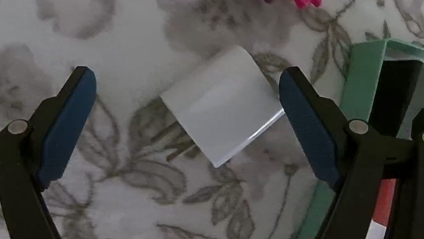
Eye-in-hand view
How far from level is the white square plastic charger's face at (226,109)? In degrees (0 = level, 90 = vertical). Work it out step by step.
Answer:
Normal (right, down, forward): [0.26, 0.25, -0.93]
Up: [0.26, 0.21, -0.94]
Result: 2°
